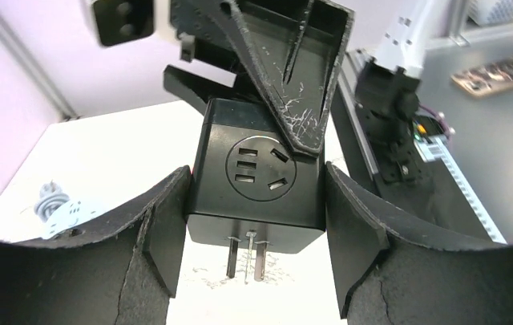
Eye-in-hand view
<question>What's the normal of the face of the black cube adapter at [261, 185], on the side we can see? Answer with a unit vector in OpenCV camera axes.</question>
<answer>x=0.09, y=-0.43, z=-0.90</answer>
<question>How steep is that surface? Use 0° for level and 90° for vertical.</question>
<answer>23 degrees</answer>
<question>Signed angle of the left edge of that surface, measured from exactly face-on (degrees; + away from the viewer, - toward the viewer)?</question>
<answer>-6</answer>
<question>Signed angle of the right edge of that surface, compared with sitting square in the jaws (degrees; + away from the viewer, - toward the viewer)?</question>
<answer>6</answer>
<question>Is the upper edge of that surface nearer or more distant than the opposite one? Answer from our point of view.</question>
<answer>more distant</answer>
